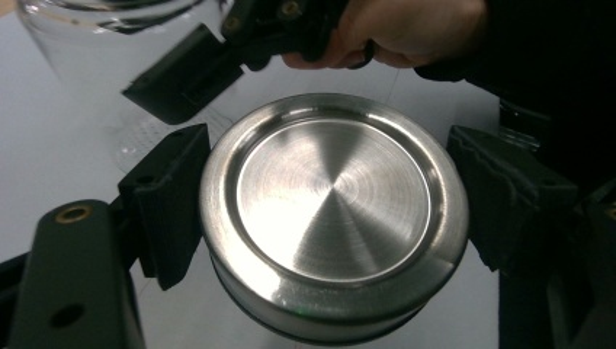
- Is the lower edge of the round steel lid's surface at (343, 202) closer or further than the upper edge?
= closer
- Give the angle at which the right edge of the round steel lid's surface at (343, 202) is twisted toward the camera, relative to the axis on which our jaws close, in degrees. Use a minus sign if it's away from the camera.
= -1
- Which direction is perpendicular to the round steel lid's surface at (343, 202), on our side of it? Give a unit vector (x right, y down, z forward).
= [0.02, -0.50, -0.87]
